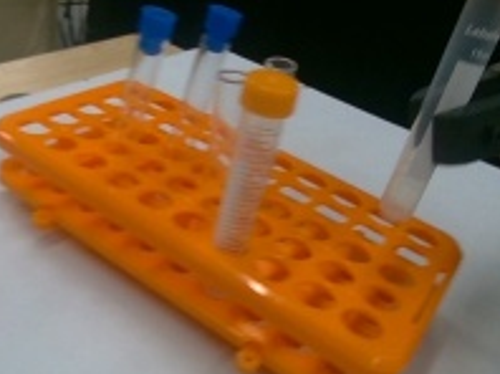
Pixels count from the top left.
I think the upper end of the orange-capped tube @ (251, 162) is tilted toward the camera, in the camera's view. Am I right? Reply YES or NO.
YES
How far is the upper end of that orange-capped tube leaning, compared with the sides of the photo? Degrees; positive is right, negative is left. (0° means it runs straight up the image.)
15
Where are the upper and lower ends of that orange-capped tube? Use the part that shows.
(276, 70) and (227, 250)
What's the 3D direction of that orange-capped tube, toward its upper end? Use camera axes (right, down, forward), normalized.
(0.22, -0.78, -0.59)
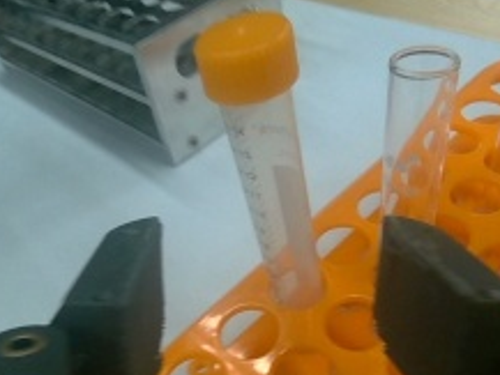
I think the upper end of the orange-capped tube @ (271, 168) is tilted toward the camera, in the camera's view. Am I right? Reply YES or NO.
YES
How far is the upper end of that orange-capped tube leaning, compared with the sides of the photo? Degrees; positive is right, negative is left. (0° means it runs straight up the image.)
-13
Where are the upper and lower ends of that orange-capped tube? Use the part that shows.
(236, 16) and (302, 308)
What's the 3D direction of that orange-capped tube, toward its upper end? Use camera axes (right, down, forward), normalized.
(-0.21, -0.74, -0.64)
